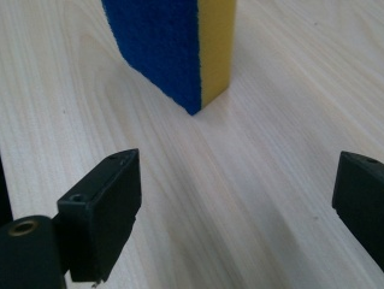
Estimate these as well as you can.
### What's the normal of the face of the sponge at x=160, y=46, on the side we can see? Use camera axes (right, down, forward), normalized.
x=-0.69, y=0.65, z=-0.33

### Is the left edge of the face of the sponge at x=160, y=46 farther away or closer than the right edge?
farther away

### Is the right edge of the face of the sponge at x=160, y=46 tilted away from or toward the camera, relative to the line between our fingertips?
toward

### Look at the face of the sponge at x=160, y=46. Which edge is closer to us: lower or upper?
upper

